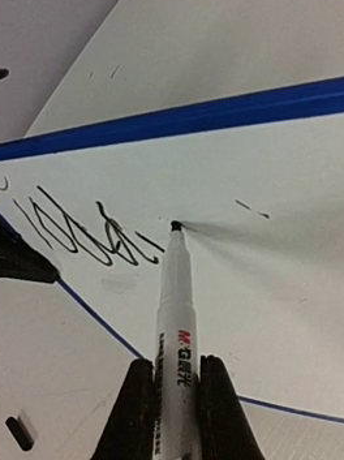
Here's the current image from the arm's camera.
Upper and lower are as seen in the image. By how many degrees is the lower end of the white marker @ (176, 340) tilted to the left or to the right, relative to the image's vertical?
left by 1°
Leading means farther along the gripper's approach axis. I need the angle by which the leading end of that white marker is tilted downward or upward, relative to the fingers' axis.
down by 3°
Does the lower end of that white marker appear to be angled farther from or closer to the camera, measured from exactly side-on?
closer
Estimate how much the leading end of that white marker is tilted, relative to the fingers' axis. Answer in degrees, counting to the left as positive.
-1
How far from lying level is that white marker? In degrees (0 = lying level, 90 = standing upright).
21°
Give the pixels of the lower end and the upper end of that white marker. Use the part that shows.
(173, 459) and (178, 222)
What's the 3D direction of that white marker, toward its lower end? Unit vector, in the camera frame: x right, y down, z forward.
(-0.02, 0.55, -0.83)
